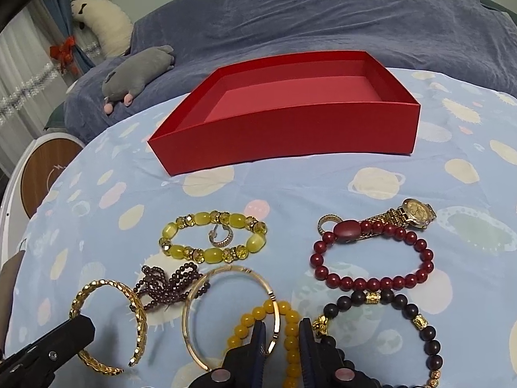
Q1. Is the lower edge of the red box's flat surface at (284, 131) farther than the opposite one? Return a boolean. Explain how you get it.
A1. Normal (right, down, forward): [-0.14, 0.71, -0.69]
Result: true

